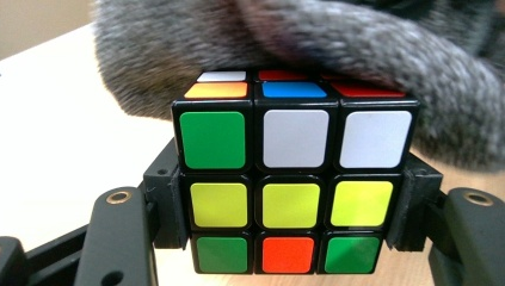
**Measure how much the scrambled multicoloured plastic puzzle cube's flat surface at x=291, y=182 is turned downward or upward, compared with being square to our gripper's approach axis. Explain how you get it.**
Normal (right, down, forward): x=-0.02, y=0.41, z=-0.91
Fingers: x=0.00, y=-0.30, z=0.95
Result: 7° downward

